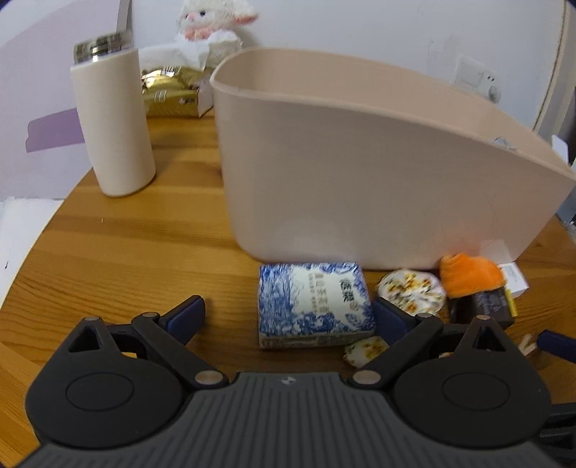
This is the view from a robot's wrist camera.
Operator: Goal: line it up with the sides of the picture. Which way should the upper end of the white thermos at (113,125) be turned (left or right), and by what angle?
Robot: Turn it right by 13°.
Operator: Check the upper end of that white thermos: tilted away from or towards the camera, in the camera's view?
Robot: Towards.
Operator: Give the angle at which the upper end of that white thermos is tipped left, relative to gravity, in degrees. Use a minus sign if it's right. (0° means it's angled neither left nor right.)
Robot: 0
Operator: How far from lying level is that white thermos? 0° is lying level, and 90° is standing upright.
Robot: 87°.
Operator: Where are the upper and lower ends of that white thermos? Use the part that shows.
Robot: (101,55) and (133,193)
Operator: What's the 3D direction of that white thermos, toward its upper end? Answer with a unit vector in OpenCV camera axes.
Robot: x=0.10, y=-0.66, z=-0.74
